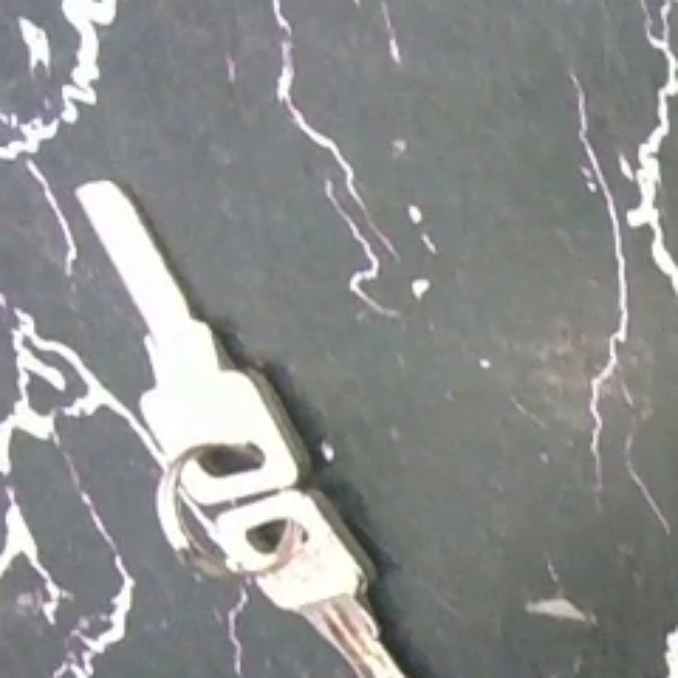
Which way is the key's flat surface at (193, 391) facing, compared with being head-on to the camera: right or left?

Left

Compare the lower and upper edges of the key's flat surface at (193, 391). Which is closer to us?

Upper

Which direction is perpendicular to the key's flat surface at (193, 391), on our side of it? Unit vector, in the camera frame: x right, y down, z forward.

(-0.66, 0.19, -0.73)

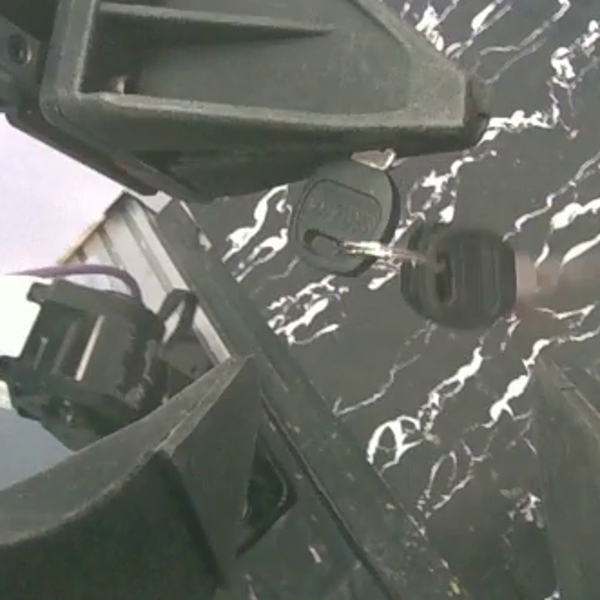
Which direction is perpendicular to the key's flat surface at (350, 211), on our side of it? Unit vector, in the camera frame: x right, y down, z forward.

(-0.38, -0.17, -0.91)

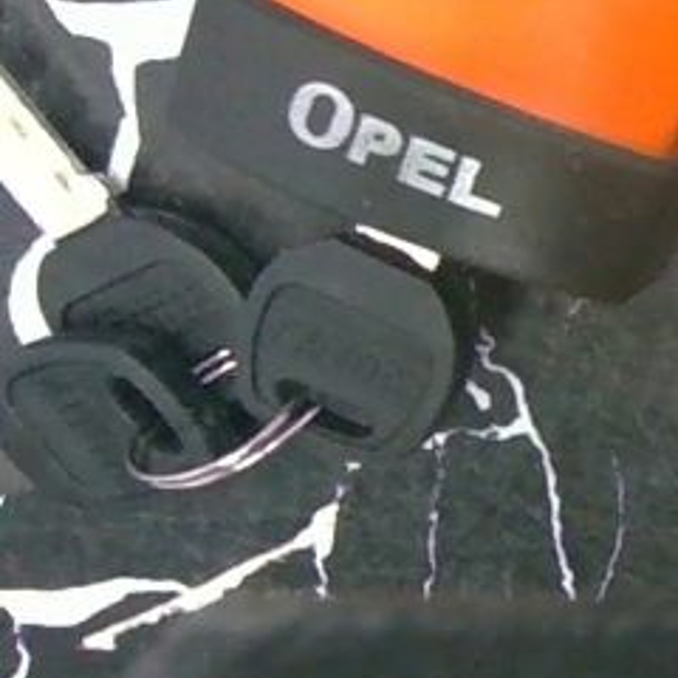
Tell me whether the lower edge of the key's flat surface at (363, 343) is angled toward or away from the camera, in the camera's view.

Away

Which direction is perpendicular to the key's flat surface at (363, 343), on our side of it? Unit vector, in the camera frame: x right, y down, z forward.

(-0.55, 0.27, -0.79)

